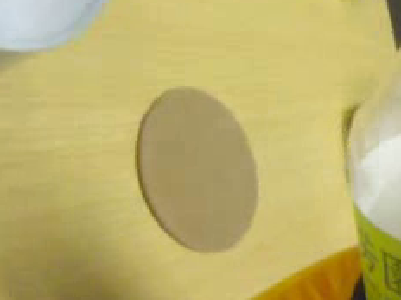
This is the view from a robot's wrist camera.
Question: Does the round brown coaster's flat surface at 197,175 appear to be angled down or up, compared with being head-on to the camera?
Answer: Up

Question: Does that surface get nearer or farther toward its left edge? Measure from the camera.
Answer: Nearer

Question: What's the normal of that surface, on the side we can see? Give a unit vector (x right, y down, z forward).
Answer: [0.79, -0.15, -0.59]

